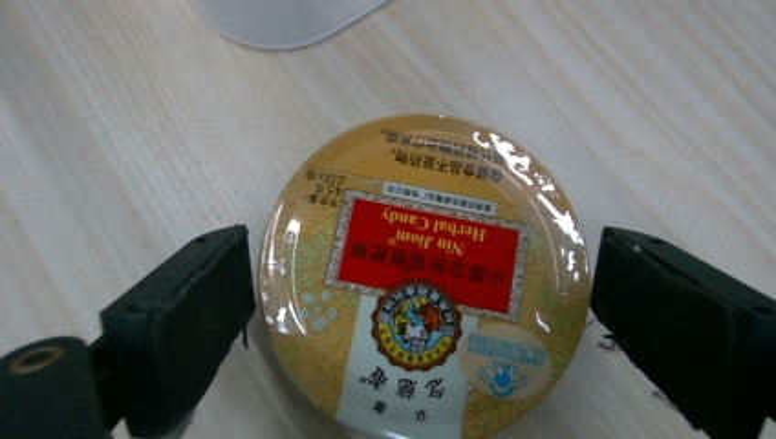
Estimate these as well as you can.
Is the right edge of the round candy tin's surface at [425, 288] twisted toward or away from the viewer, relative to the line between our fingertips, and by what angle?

0 degrees

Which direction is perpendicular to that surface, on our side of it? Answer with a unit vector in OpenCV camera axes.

[0.02, -0.20, -0.98]

